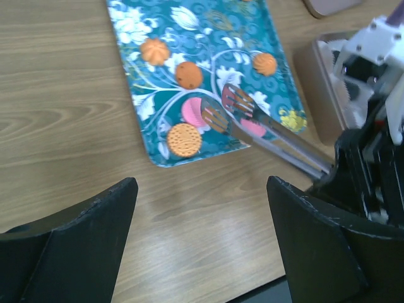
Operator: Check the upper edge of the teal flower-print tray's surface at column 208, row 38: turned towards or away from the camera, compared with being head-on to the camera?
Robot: Away from the camera
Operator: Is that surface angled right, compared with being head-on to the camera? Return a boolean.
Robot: True
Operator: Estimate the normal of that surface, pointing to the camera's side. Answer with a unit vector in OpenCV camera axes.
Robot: x=0.30, y=-0.19, z=-0.94
